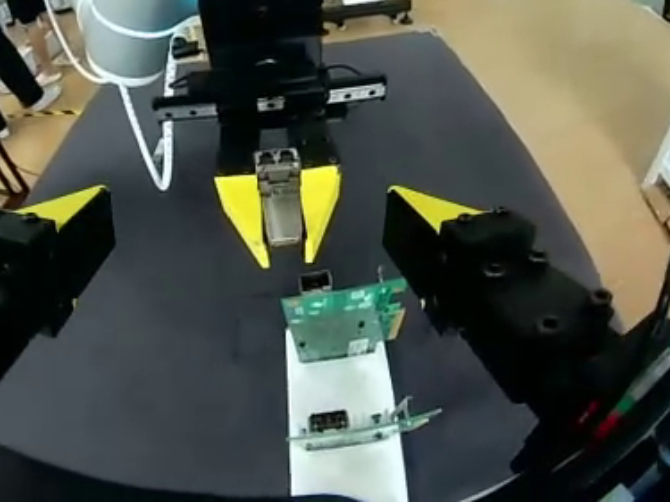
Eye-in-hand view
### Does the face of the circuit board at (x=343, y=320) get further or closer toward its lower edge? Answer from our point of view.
Further

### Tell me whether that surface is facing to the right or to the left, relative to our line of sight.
Right

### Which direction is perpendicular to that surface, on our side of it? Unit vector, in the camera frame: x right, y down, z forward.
[0.17, 0.82, -0.55]

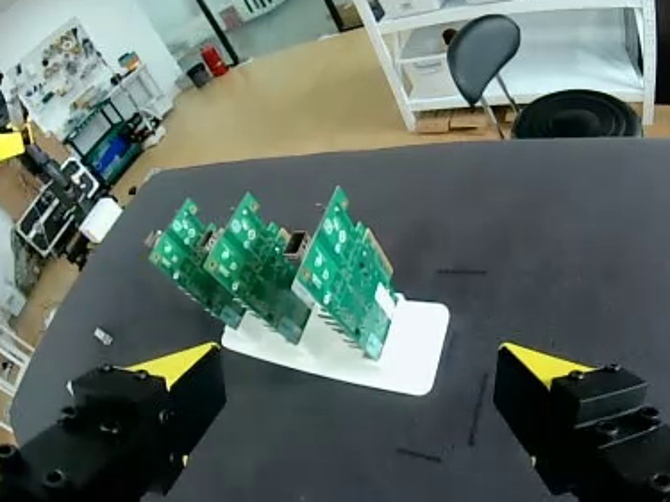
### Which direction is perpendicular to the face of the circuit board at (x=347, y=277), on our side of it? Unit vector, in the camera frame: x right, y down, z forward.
[0.83, 0.03, -0.56]

